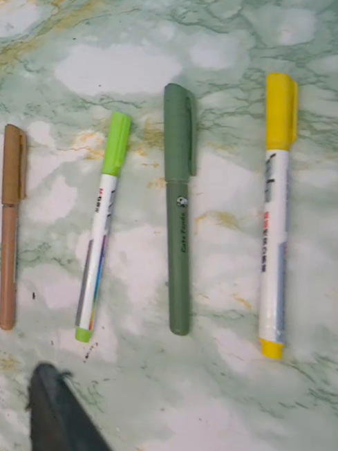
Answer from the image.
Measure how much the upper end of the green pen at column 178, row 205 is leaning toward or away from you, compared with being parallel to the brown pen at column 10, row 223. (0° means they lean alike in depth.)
0 degrees
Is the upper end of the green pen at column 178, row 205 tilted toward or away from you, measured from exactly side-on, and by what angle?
Away by 7 degrees
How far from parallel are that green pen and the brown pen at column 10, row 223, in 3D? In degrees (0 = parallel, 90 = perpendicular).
1 degree
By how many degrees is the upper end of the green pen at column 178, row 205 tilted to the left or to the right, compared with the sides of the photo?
0 degrees
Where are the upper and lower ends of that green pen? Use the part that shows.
column 179, row 83 and column 178, row 335
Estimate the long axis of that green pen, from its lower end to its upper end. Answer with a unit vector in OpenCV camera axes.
(0.05, -1.00, 0.08)
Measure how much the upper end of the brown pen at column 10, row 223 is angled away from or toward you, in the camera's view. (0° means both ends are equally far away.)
Away by 3 degrees
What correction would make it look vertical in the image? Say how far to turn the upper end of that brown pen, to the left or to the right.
Turn it left by 3 degrees
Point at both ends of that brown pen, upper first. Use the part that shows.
column 15, row 125 and column 5, row 330
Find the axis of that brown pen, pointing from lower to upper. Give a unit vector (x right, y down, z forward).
(0.03, -1.00, 0.07)
